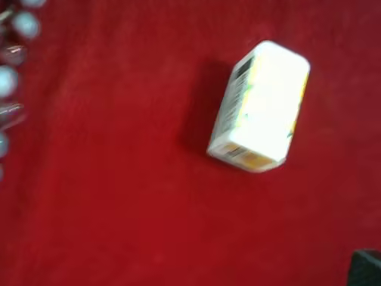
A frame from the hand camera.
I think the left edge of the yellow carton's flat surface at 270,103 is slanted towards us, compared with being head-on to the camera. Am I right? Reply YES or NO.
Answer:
YES
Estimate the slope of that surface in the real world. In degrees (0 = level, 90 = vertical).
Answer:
3 deg
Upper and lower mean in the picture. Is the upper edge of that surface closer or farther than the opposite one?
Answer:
Farther
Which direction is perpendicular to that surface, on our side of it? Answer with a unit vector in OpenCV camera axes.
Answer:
(0.34, -0.26, -0.90)
